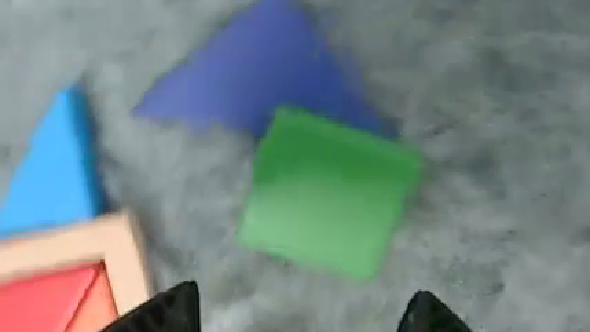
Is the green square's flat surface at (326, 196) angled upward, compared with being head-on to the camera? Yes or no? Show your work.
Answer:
Normal (right, down, forward): x=-0.11, y=0.30, z=-0.95
Result: no
